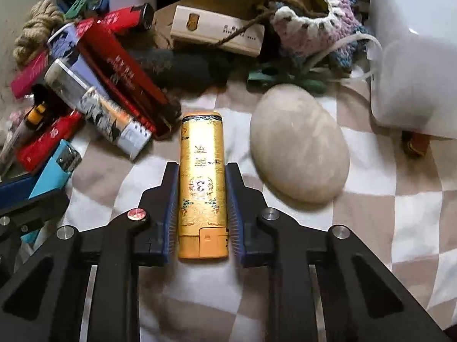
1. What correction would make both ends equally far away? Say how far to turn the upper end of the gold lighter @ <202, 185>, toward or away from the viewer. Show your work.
Ends: upper <200, 111>; lower <203, 258>
Axis, lower to upper (right, down, forward): (-0.06, -0.97, 0.23)
Result: turn it 11° toward the viewer
